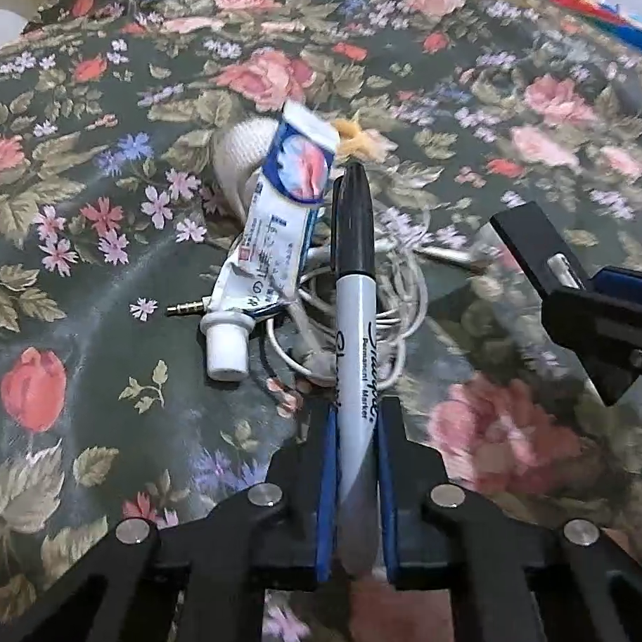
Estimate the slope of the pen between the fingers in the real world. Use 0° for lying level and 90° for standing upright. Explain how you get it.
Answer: Ends: lower x=360, y=575; upper x=352, y=163
Axis, upper to lower (right, down, forward): [-0.01, 0.93, -0.37]
Up: [0.09, -0.50, -0.86]
Result: 9°
